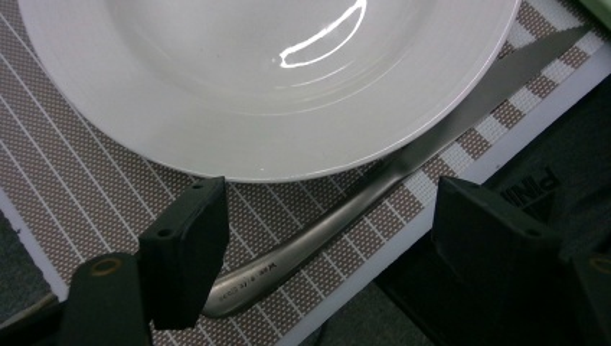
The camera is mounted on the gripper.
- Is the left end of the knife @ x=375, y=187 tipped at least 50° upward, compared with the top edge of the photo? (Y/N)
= N
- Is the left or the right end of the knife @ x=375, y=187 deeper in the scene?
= right
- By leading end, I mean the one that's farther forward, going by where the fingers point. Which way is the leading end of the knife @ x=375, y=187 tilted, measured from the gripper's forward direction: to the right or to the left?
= right
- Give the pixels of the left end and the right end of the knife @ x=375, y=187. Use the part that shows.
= x=208, y=323 and x=579, y=21
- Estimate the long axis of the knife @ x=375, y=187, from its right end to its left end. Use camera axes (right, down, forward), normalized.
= [-0.78, 0.62, -0.09]
